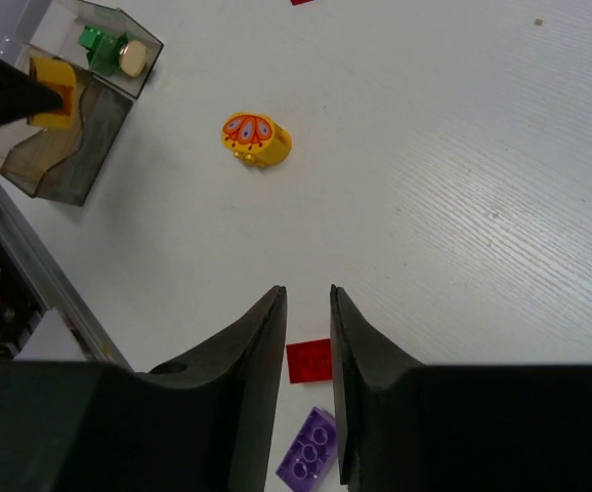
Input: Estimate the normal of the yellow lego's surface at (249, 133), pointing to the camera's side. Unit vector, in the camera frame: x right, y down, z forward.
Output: x=-0.48, y=-0.16, z=-0.86
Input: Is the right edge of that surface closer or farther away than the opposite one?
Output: closer
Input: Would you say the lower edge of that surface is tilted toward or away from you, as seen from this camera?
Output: toward
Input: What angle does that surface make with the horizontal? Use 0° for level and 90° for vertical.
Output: 1°
